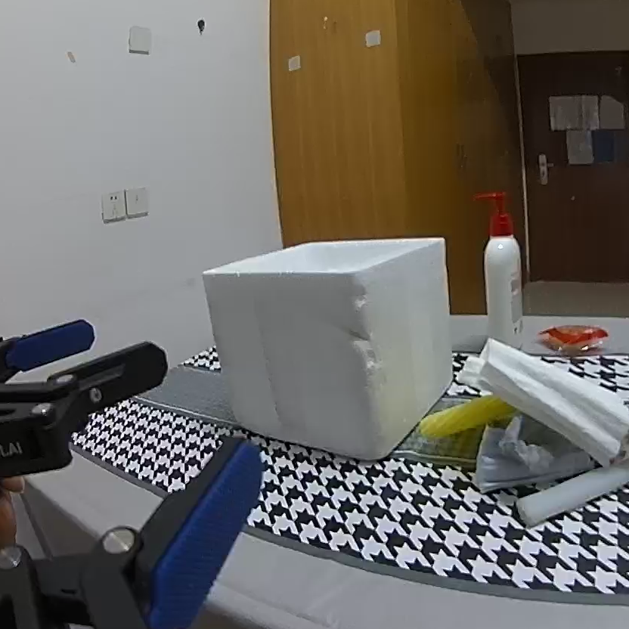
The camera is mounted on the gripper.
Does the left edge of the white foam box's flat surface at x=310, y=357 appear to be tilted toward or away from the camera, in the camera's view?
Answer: away from the camera
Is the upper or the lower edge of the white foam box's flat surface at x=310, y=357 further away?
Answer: the lower edge
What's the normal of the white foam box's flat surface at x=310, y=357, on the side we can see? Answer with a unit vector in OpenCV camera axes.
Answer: x=-0.58, y=0.28, z=-0.76
